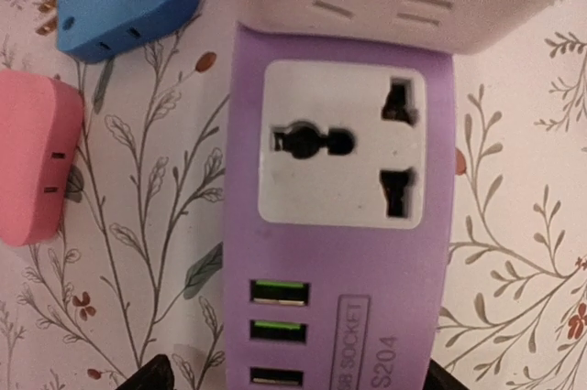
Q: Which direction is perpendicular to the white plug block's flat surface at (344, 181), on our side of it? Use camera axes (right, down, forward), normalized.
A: [-0.05, 0.04, -1.00]
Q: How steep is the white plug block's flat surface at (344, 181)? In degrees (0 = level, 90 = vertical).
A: 1°.
